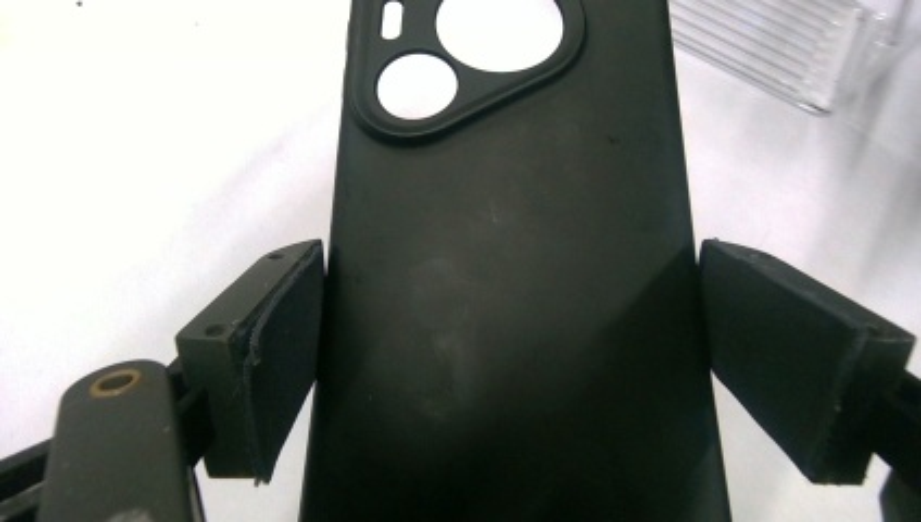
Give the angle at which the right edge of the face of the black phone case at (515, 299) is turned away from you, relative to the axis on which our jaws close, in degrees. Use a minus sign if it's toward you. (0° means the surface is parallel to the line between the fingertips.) -3
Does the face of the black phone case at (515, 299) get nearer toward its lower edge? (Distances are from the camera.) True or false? True.
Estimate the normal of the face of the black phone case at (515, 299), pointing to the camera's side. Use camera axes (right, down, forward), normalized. [-0.06, -0.27, -0.96]
